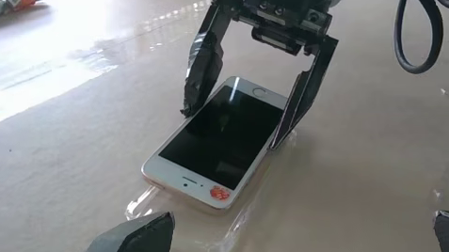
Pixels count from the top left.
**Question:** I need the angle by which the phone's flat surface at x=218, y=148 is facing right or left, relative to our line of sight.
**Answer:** 0 degrees.

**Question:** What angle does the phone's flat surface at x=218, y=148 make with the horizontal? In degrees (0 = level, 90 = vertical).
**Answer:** 3 degrees.

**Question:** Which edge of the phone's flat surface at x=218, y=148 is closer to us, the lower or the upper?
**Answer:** Lower.

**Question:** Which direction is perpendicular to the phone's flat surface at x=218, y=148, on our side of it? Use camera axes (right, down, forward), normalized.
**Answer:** (0.01, -0.78, -0.62)

